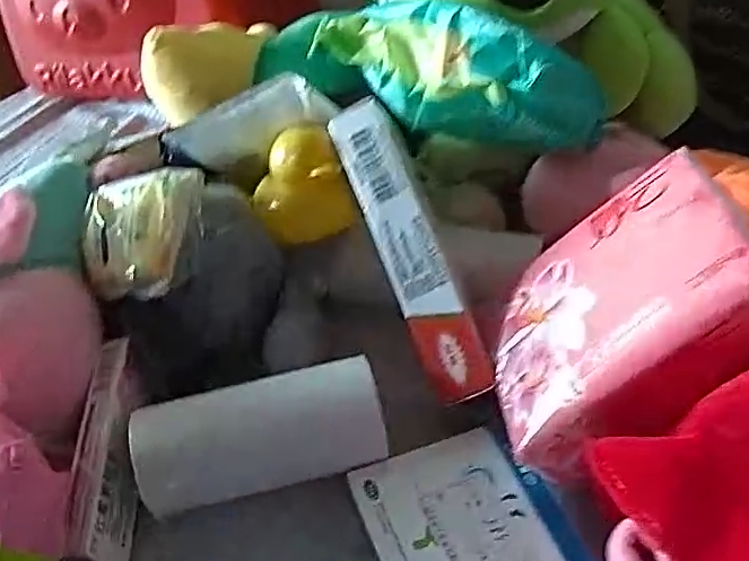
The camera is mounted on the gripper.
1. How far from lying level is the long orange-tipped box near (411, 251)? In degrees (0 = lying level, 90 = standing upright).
34°
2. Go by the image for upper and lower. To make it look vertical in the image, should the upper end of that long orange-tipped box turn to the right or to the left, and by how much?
Turn it 22° right
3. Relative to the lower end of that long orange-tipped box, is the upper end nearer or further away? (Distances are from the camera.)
Further away
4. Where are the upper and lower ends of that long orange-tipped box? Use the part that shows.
(349, 104) and (471, 399)
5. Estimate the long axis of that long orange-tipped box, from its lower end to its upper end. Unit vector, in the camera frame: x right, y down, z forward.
[-0.36, -0.90, 0.24]
